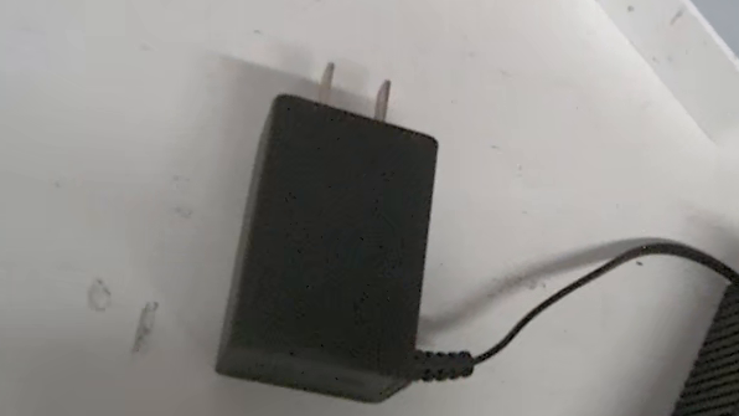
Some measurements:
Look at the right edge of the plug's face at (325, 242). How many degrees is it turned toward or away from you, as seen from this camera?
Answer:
Away from me by 13°.
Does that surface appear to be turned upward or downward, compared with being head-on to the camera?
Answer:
Upward.
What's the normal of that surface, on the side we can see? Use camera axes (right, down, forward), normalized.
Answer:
(0.27, -0.34, -0.90)
